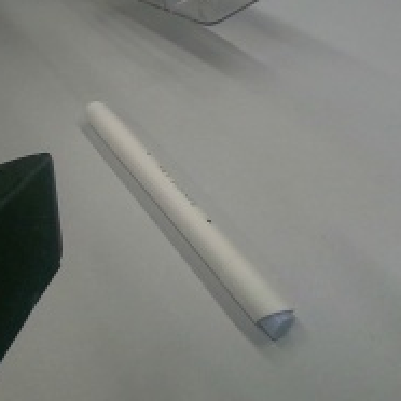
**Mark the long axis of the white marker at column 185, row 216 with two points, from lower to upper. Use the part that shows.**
column 285, row 333 and column 90, row 103

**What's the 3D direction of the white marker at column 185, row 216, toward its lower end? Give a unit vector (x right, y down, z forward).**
(0.56, 0.62, -0.54)

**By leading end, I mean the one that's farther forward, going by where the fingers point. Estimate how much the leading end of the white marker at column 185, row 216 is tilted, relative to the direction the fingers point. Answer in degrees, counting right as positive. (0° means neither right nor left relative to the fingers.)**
-39

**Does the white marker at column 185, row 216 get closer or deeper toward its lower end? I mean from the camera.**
Closer

